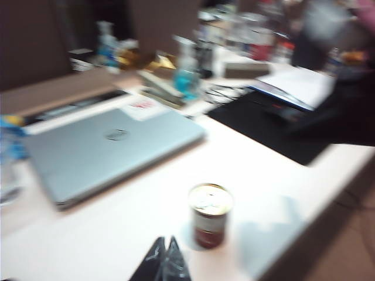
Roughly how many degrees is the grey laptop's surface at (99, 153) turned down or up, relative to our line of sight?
53° up
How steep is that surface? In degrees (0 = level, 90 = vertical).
0°
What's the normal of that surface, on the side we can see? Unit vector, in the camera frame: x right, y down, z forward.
[0.00, -0.82, -0.58]
